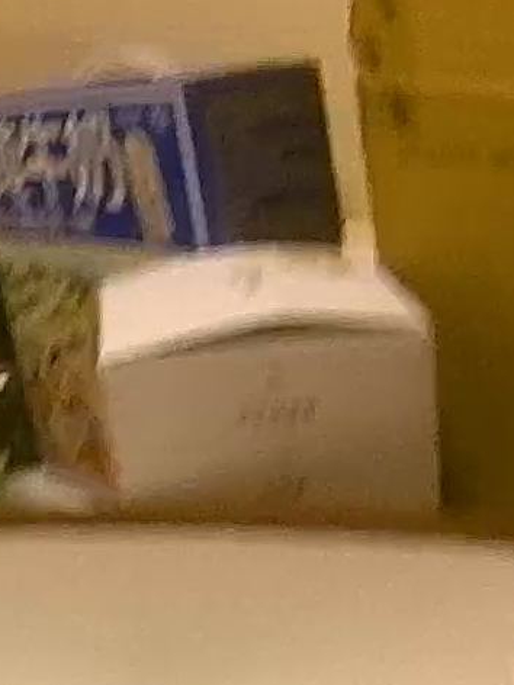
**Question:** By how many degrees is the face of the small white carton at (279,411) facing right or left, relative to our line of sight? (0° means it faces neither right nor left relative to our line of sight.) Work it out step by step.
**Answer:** Normal (right, down, forward): [0.11, 0.25, -0.96]
Result: 8 degrees right

